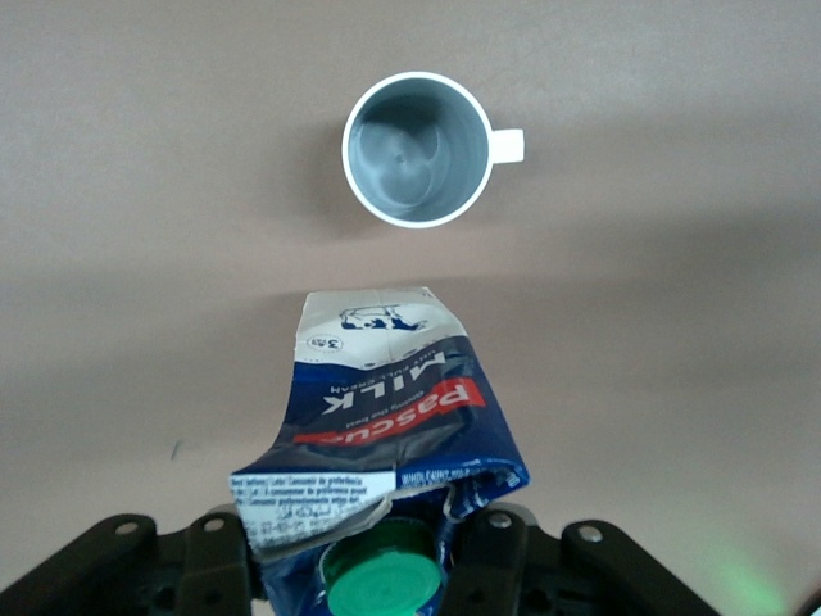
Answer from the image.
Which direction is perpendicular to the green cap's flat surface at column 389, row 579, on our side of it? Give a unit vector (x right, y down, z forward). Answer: (0.15, 0.33, -0.93)
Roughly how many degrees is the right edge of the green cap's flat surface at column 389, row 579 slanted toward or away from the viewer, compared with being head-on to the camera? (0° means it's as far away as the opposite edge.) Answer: away from the viewer by 10°
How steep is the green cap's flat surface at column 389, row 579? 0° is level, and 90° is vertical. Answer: 5°
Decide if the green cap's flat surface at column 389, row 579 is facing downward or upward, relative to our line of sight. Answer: downward
